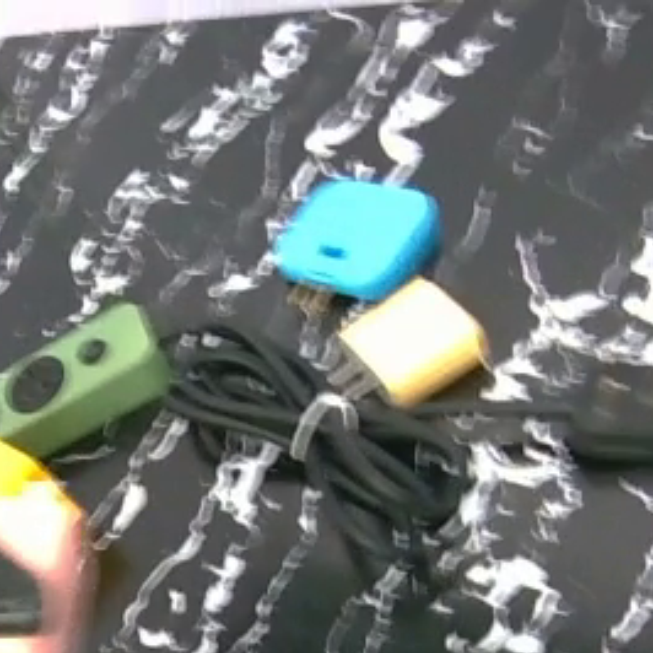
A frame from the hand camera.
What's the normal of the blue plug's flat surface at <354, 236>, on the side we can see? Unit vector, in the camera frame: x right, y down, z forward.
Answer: [-0.31, -0.58, -0.76]
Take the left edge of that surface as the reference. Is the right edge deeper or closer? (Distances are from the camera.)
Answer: closer
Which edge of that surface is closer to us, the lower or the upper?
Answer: lower
